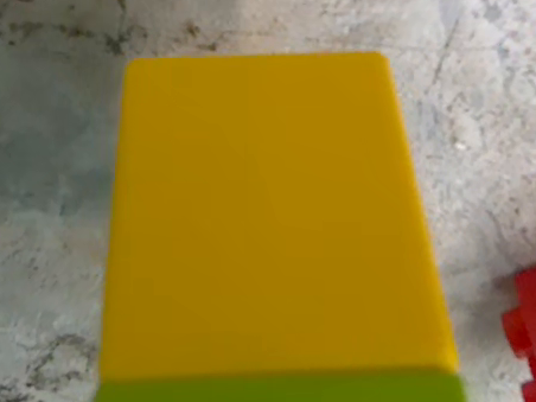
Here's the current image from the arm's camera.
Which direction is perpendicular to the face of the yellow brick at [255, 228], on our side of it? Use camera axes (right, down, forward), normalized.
(-0.01, -0.64, -0.77)
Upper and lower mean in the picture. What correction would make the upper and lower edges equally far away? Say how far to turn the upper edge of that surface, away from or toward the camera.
turn it toward the camera by 38 degrees
